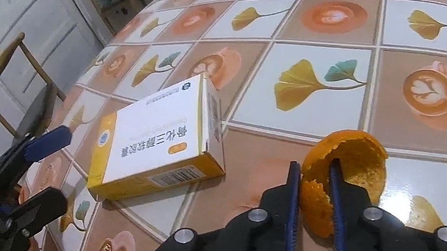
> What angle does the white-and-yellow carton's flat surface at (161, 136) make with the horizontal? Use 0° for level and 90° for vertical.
1 degree
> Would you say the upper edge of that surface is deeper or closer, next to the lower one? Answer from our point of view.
deeper
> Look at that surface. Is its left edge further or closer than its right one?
further
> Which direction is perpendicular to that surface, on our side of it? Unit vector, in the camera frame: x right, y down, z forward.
[-0.42, -0.54, -0.73]
